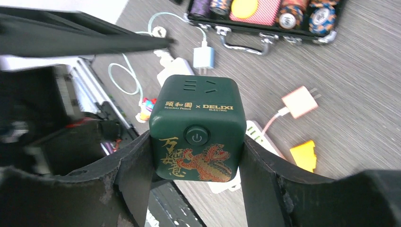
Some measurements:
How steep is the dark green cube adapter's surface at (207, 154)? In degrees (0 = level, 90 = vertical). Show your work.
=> Normal (right, down, forward): (-0.05, 0.52, -0.85)
Up: (-0.48, -0.03, -0.88)
Result: 41°
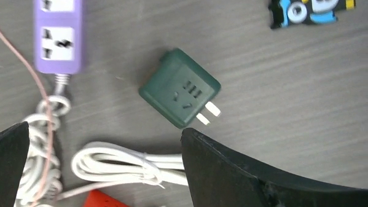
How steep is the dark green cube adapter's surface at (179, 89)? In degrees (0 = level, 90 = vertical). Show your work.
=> Normal (right, down, forward): (0.15, 0.13, -0.98)
Up: (0.16, 0.15, -0.98)
Result: 1°
